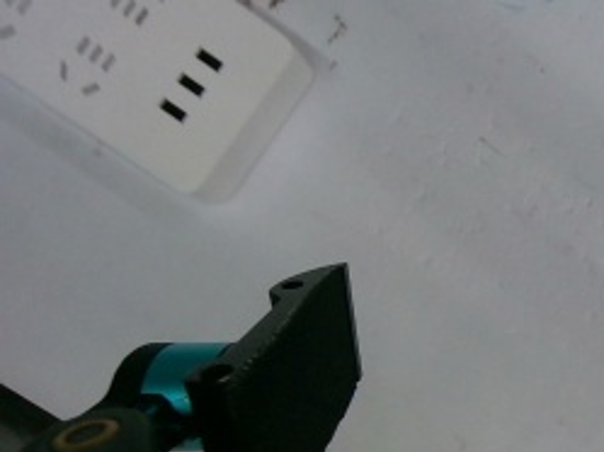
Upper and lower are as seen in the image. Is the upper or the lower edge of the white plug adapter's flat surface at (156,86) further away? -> The upper edge
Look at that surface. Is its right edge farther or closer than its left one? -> Closer
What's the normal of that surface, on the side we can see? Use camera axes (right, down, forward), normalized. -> x=-0.31, y=-0.09, z=-0.95
